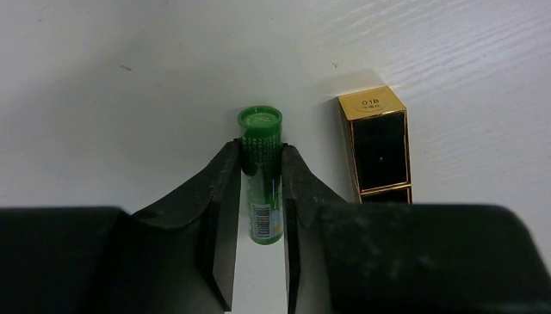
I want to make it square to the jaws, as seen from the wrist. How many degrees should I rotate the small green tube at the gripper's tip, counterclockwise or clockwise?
turn it clockwise by 1 degree
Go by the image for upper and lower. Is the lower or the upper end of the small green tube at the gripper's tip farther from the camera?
the lower end
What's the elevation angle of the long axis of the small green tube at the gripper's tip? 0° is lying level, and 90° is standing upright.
1 degree
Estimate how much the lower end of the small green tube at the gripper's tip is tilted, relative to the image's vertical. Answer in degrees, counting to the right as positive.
3
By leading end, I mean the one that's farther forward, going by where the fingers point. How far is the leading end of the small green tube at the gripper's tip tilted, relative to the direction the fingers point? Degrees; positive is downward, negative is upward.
-65
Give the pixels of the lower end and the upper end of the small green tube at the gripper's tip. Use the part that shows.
(266, 244) and (258, 106)
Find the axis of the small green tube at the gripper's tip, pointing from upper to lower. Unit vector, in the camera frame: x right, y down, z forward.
(0.03, 0.84, 0.55)
